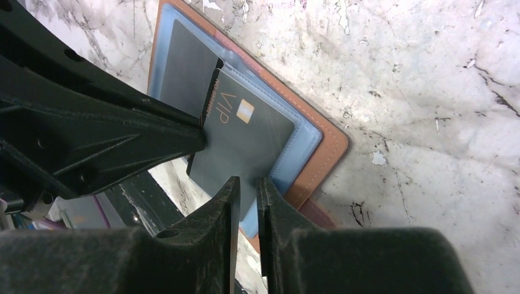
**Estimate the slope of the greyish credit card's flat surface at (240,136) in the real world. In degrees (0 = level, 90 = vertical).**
4°

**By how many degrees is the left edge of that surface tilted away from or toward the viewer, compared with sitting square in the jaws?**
Away by 38°

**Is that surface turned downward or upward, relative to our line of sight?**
Down

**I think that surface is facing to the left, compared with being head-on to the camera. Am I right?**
Yes

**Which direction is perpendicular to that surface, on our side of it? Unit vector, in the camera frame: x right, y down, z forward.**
x=-0.62, y=0.25, z=-0.75

